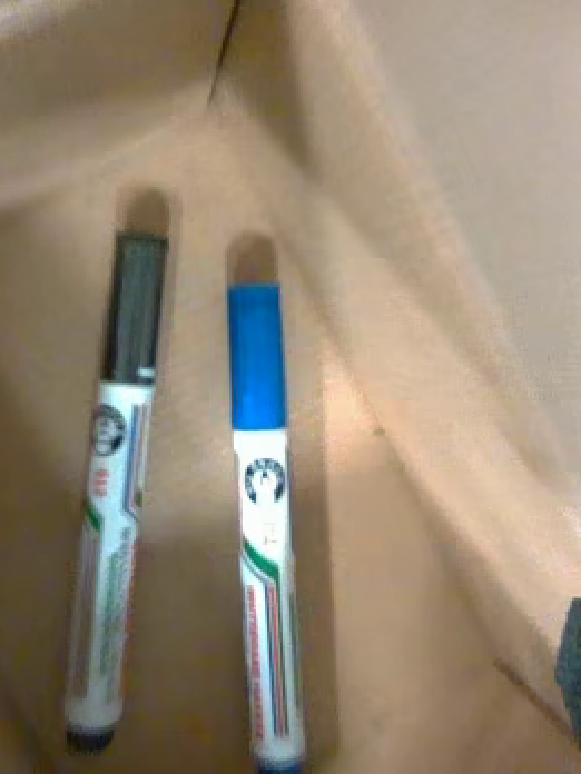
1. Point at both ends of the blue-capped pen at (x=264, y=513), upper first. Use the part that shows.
(x=251, y=282) and (x=279, y=773)
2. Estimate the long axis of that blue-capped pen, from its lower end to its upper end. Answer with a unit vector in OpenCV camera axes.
x=-0.05, y=-1.00, z=-0.08
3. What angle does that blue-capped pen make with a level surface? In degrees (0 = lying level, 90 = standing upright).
2°
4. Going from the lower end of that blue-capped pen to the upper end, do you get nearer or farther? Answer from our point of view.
nearer
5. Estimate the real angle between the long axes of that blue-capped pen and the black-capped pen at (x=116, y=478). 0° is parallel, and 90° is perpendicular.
10°
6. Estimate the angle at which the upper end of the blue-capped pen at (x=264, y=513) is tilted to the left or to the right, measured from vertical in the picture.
left by 3°
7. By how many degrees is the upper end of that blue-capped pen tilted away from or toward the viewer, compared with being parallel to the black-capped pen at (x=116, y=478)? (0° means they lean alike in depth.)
toward by 1°
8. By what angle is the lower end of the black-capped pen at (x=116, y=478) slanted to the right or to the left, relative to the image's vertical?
left by 7°
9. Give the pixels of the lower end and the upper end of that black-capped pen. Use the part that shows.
(x=86, y=750) and (x=145, y=234)
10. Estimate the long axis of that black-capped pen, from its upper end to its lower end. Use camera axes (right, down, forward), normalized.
x=-0.12, y=0.99, z=0.05
